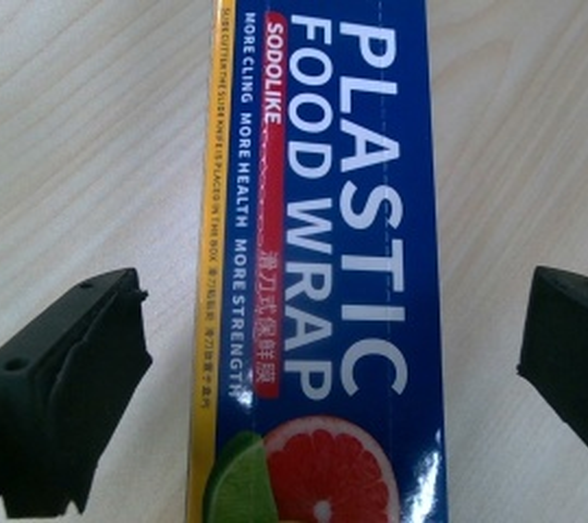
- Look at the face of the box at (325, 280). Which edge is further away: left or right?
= Right.
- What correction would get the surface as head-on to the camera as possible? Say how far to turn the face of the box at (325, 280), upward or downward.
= Turn it 9° down.
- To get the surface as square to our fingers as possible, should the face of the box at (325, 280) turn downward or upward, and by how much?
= Turn it 29° down.
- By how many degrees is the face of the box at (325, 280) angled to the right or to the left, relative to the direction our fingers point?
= 7° right.
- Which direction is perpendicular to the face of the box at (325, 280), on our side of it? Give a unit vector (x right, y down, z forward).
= (0.12, -0.20, -0.97)
